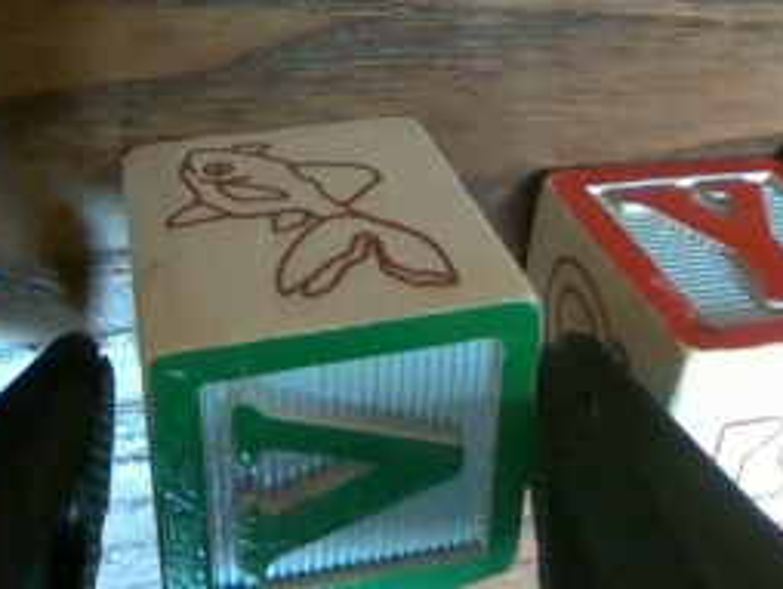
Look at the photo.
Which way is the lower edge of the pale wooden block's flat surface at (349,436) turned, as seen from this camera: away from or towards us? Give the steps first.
Normal (right, down, forward): x=0.27, y=0.53, z=-0.81
Result: Away from us.
